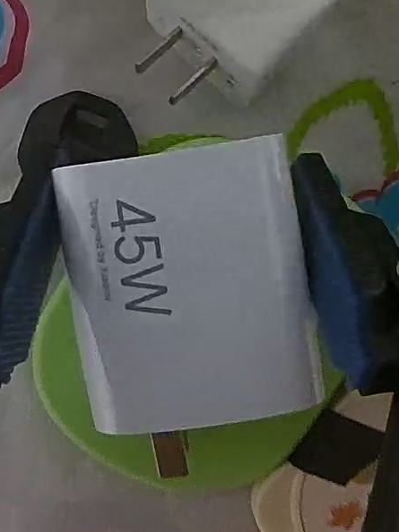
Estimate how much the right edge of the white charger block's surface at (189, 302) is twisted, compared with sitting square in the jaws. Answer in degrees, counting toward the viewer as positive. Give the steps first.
Normal (right, down, forward): x=-0.06, y=0.07, z=-1.00
Line between the fingertips: x=1.00, y=-0.01, z=0.06
Result: 7
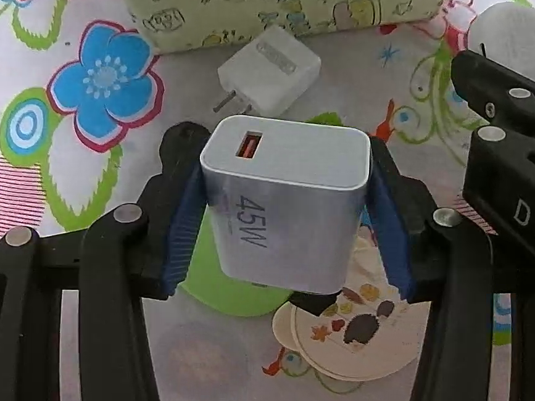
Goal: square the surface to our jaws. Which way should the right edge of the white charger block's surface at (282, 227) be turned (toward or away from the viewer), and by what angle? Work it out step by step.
Normal (right, down, forward): x=-0.24, y=0.66, z=-0.71
Line between the fingertips: x=1.00, y=0.01, z=-0.03
Result: turn it 13° away from the viewer
